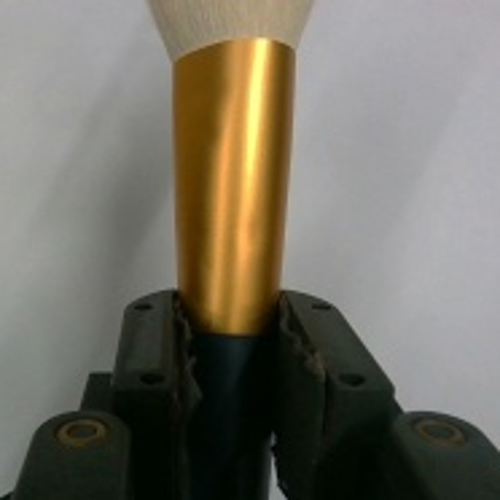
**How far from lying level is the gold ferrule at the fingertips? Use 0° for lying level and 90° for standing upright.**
20 deg

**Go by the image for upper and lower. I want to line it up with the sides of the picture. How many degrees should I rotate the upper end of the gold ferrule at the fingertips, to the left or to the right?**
Turn it to the left by 2 deg

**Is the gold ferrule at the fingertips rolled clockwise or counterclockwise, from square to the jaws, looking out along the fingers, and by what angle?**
Clockwise by 1 deg

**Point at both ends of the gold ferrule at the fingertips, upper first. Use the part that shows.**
(236, 39) and (226, 333)

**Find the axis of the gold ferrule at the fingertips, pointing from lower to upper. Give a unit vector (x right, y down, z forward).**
x=0.04, y=-0.99, z=-0.11

